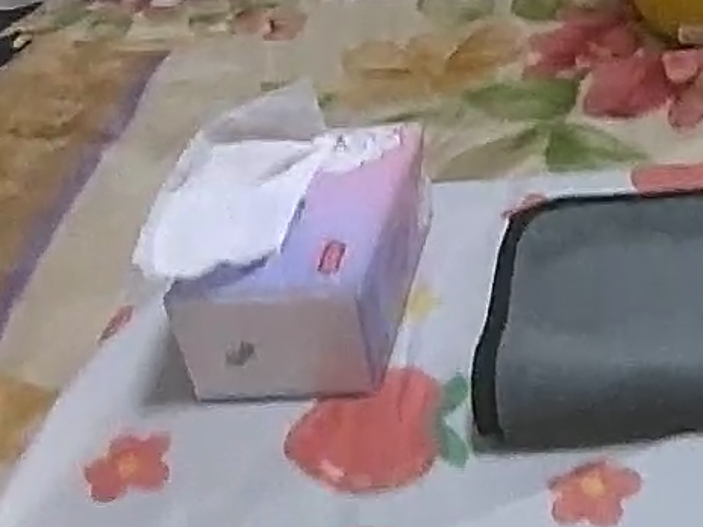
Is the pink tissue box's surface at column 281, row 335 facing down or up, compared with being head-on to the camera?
down
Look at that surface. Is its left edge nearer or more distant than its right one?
more distant
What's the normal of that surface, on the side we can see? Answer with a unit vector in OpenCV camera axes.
[-0.22, 0.50, -0.84]
